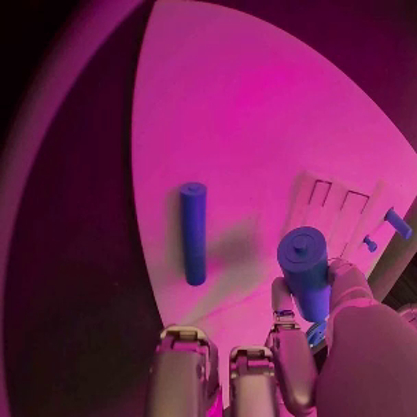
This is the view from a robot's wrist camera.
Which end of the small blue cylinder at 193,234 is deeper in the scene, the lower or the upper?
Lower.
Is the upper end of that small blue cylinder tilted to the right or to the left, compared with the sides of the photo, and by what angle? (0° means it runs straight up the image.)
Left by 1 degree.
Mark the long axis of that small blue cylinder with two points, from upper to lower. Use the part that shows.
194,182 and 196,285
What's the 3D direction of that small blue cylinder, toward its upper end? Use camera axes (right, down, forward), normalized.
(0.03, -0.92, -0.40)
